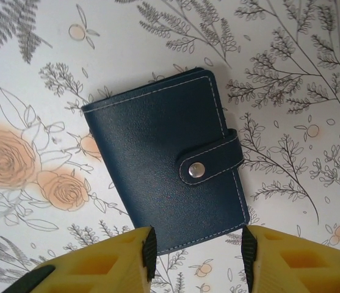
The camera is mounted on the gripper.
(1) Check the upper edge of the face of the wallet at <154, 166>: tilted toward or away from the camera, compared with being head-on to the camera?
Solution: toward
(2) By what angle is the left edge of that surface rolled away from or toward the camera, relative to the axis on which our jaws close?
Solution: toward by 6 deg
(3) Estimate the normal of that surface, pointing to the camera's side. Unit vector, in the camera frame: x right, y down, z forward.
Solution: x=0.00, y=0.28, z=-0.96
